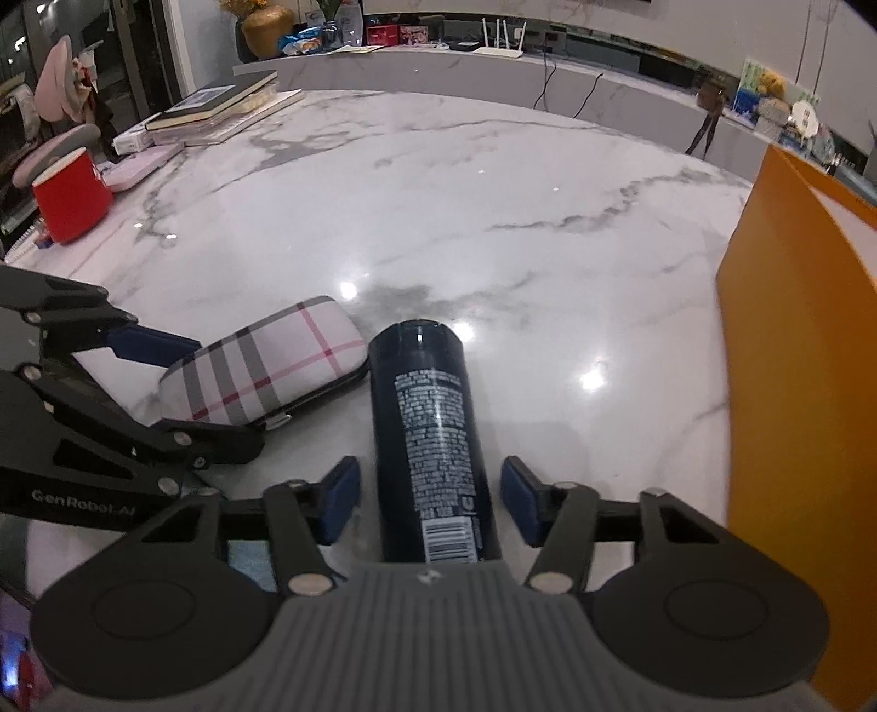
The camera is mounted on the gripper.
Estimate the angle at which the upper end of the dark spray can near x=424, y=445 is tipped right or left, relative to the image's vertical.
Left by 7 degrees.
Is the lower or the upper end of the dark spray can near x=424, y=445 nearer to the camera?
Lower.
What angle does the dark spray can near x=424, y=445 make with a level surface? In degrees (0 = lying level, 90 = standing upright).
3 degrees.
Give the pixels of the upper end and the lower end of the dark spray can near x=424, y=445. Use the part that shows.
x=409, y=320 and x=440, y=568
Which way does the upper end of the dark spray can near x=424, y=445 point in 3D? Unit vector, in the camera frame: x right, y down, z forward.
x=-0.13, y=-0.80, z=0.59
